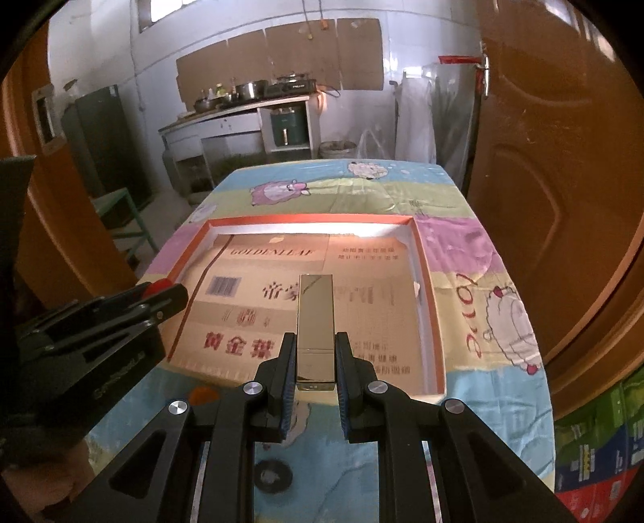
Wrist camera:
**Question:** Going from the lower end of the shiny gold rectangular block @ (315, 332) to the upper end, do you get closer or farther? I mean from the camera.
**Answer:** Farther.

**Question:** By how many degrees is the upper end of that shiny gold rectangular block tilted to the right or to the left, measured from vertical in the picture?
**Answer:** To the right by 2 degrees.

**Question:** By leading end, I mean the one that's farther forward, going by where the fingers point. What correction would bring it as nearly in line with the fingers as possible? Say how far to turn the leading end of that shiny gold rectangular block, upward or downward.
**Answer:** Turn it downward by 38 degrees.

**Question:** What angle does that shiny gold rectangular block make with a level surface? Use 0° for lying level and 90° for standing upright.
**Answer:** 7 degrees.

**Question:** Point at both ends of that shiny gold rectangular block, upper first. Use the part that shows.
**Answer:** (317, 274) and (314, 389)

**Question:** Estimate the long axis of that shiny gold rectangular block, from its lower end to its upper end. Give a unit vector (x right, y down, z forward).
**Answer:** (0.01, -0.76, 0.65)

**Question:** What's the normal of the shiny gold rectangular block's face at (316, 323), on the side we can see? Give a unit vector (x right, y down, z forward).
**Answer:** (0.00, -0.64, -0.77)

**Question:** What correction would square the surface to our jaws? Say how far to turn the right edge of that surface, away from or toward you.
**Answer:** Turn it away from me by 1 degree.

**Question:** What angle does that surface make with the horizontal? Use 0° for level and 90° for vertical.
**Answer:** 9 degrees.

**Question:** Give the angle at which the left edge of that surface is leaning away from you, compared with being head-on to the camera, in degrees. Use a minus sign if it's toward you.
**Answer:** 1

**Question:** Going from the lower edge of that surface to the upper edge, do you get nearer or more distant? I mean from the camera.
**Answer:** More distant.

